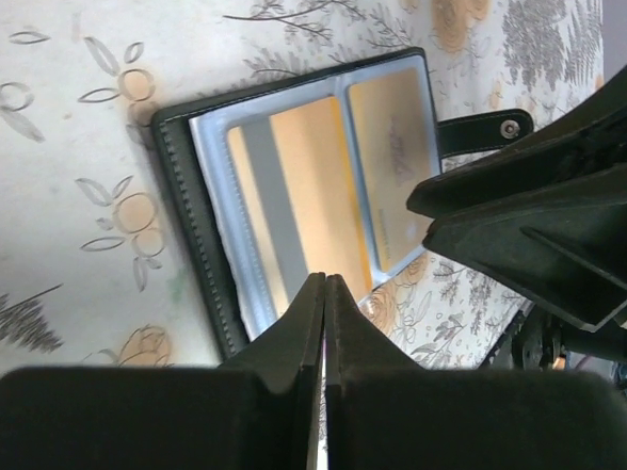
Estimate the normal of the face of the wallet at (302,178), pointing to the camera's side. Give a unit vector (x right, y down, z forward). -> (0.74, 0.05, -0.68)
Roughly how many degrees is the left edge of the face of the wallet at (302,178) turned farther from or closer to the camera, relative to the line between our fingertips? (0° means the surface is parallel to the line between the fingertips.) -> 50° closer
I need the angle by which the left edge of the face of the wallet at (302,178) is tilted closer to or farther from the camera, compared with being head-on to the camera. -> 46° closer
